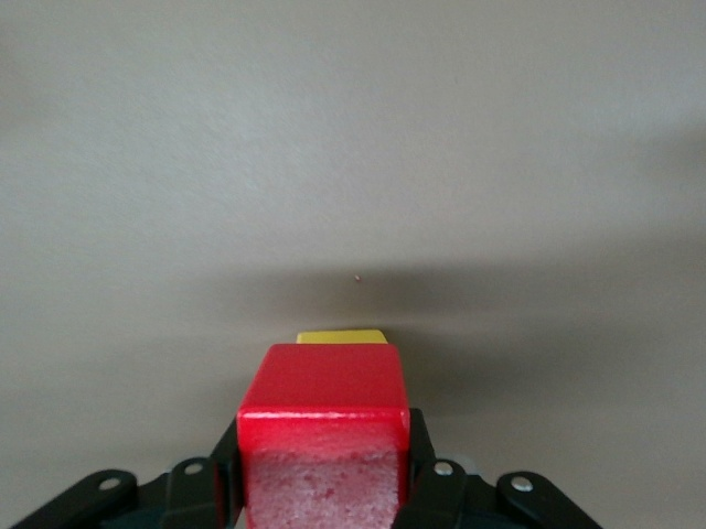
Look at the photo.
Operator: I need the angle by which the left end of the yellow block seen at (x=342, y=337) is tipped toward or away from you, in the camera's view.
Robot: 0°
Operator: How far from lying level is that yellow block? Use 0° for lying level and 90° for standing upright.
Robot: 3°
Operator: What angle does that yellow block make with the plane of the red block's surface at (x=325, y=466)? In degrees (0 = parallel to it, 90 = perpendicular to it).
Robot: 1°
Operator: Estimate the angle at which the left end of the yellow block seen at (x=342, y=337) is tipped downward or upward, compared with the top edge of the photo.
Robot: 1° downward
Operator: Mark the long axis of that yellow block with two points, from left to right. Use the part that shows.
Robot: (x=297, y=337) and (x=386, y=336)
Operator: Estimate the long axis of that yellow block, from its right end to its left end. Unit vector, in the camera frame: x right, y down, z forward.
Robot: [-1.00, 0.01, -0.03]
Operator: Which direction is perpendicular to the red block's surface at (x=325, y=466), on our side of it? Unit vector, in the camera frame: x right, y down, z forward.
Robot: [0.02, 0.17, -0.99]
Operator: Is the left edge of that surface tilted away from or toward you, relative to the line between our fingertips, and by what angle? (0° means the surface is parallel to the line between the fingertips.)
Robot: 1° toward me
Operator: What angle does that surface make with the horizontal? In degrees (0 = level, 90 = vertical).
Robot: 5°
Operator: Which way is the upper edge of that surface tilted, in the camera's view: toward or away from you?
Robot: toward me
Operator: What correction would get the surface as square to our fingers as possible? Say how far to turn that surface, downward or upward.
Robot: turn it 5° upward
